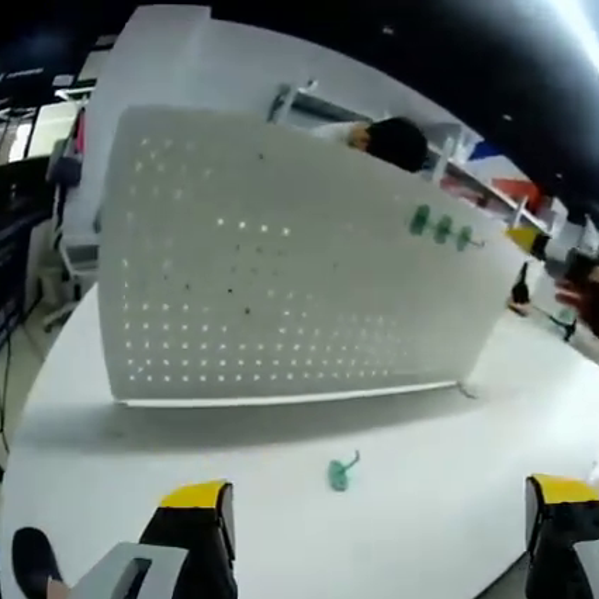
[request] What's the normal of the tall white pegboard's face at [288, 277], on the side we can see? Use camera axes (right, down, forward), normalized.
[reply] [0.30, 0.42, -0.86]
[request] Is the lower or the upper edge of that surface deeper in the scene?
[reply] The lower edge
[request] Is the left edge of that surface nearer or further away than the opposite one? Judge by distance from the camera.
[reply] Nearer
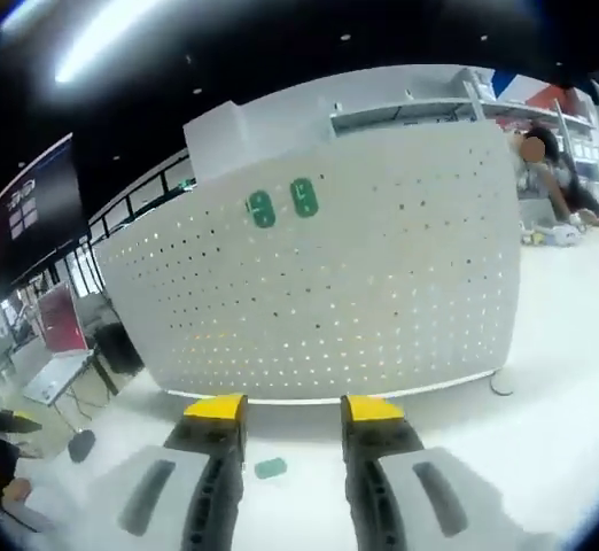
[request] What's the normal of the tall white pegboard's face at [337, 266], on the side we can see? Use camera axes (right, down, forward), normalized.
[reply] [-0.20, 0.34, -0.92]
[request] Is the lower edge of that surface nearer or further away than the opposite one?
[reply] Further away
